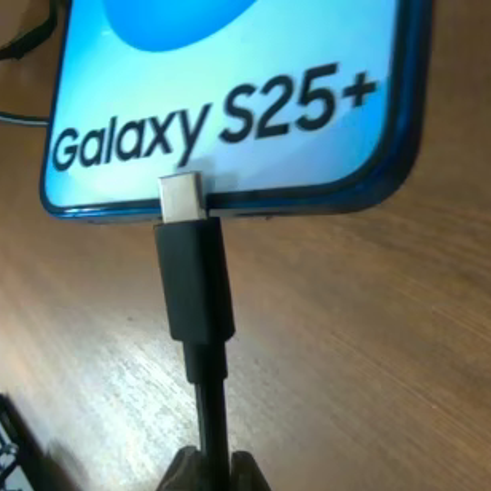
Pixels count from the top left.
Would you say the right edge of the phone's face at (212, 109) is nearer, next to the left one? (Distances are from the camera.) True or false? true
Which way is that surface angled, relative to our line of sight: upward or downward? up
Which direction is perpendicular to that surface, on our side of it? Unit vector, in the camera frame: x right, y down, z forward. x=-0.58, y=-0.18, z=-0.79
